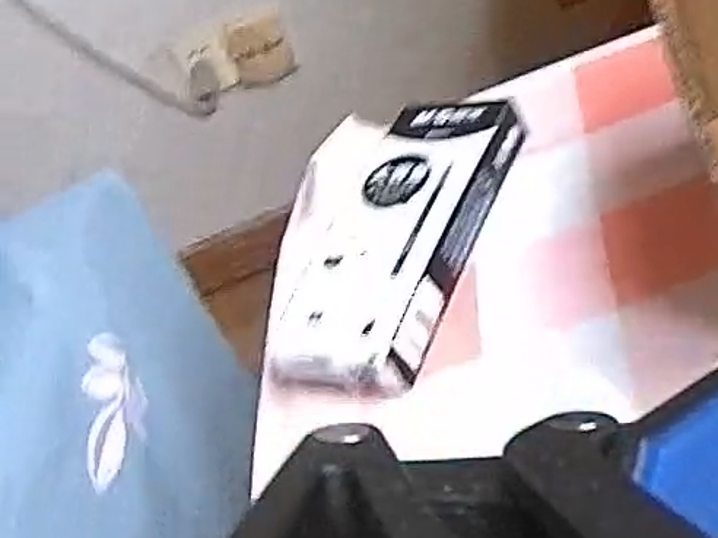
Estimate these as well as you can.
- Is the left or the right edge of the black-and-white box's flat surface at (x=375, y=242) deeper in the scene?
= Left
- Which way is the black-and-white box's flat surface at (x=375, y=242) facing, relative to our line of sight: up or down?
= Up
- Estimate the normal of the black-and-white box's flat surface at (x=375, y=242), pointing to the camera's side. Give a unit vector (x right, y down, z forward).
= x=-0.45, y=-0.71, z=-0.55
